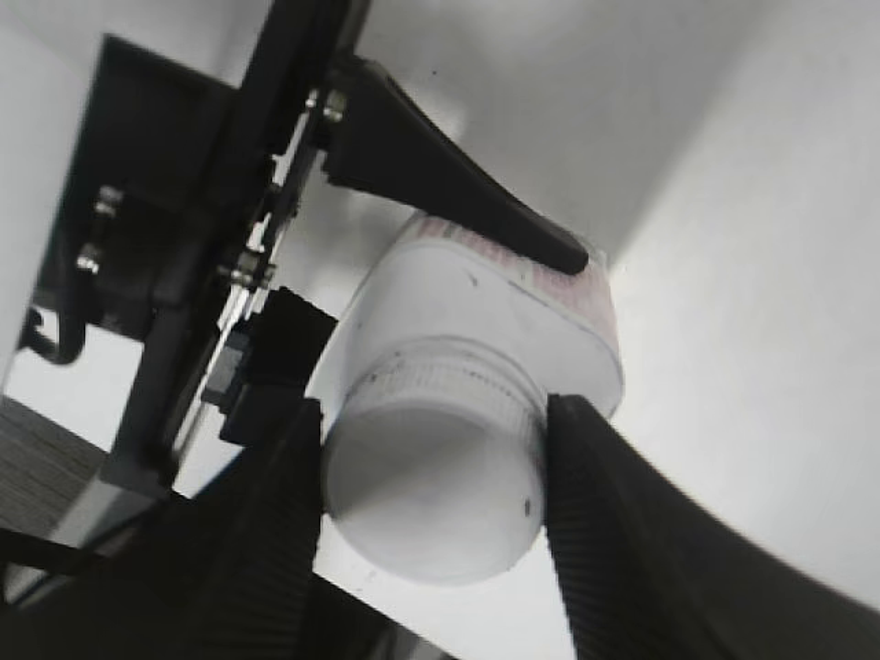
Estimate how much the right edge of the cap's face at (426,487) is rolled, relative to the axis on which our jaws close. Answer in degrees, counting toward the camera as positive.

11

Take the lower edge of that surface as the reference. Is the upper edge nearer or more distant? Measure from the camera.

nearer

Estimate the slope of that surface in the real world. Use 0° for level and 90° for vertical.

4°

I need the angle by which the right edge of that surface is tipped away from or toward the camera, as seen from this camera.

13° toward

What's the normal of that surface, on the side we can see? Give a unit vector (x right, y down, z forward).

(-0.17, 0.35, -0.92)

